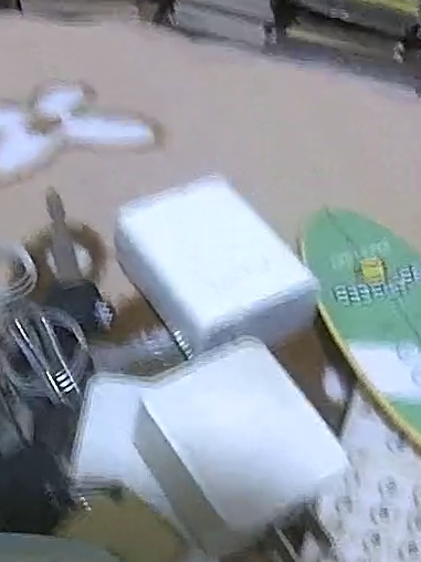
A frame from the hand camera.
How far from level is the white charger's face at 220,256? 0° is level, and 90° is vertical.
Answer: 3 deg
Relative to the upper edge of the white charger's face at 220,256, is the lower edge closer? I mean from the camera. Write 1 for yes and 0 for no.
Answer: 1
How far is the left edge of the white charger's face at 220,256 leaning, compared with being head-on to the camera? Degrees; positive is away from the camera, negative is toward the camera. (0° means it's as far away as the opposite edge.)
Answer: -6
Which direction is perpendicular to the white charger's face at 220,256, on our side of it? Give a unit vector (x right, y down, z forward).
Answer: (0.07, -0.65, -0.75)
